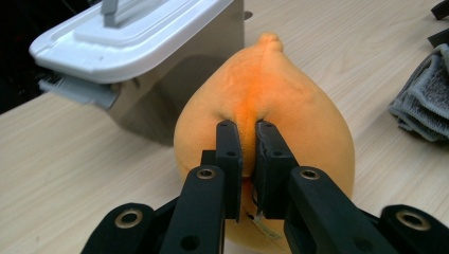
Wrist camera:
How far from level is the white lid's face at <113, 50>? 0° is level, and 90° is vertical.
3°
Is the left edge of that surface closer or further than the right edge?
further
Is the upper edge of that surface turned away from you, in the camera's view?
yes
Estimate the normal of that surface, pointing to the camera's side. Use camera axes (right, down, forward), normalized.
(-0.19, -0.61, -0.77)
